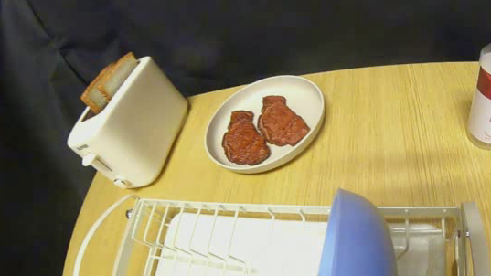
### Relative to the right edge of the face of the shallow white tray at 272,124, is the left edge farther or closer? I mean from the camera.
Farther.

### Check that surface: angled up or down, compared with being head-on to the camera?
Up.

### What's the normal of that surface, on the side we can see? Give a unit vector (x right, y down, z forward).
x=-0.45, y=-0.60, z=-0.66

